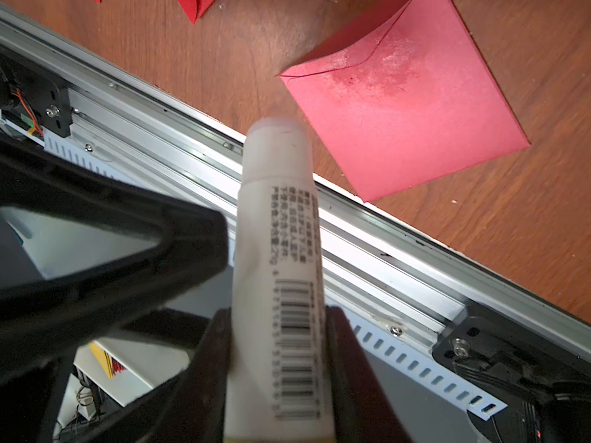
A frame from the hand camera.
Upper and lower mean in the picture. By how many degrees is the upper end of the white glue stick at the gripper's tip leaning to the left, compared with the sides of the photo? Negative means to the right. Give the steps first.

Ends: upper column 277, row 118; lower column 278, row 442
Result: 0

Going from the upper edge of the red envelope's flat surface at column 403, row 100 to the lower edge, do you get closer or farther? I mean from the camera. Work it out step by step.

Normal (right, down, forward): x=-0.39, y=0.64, z=-0.67
Result: farther

